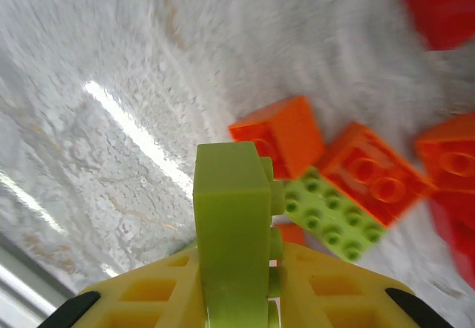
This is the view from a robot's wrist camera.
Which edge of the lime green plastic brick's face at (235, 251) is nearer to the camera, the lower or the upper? Upper
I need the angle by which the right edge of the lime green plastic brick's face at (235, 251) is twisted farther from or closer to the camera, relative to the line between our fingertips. Farther by 4 deg
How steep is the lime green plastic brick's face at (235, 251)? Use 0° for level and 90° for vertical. 8 deg
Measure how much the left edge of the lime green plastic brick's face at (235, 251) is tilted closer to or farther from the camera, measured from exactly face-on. Closer by 5 deg
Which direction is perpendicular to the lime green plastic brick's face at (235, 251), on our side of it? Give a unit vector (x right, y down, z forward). x=0.06, y=0.44, z=-0.90
